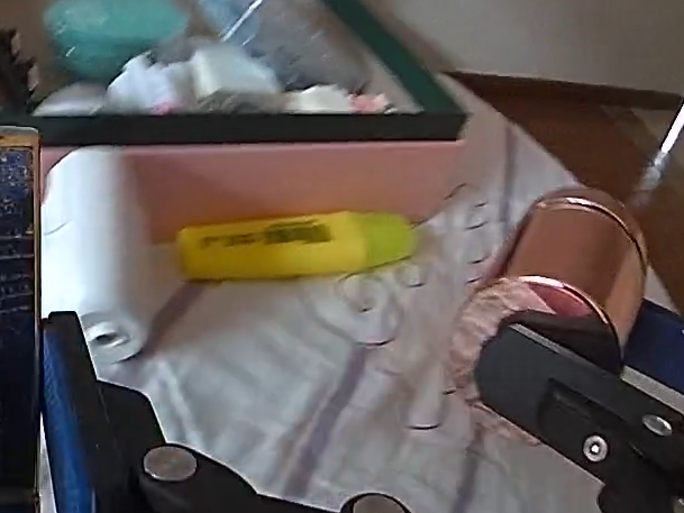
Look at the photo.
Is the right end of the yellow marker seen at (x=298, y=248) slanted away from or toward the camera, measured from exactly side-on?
Away from the camera
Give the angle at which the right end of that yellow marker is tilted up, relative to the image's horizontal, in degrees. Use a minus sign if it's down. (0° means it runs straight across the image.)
3
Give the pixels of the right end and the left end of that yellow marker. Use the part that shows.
(x=418, y=240) and (x=177, y=253)
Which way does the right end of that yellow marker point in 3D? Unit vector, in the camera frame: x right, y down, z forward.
[0.88, -0.04, 0.48]
